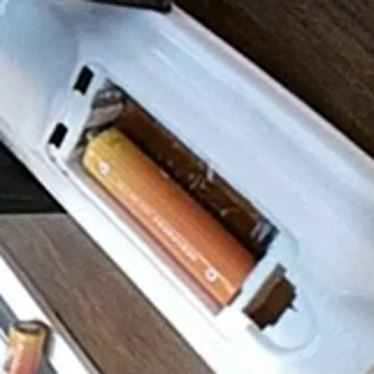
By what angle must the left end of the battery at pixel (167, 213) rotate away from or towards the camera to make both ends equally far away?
turn it 20° towards the camera
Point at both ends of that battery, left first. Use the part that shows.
(91, 140) and (242, 288)
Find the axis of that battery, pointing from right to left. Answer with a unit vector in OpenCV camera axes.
(-0.70, -0.63, 0.33)
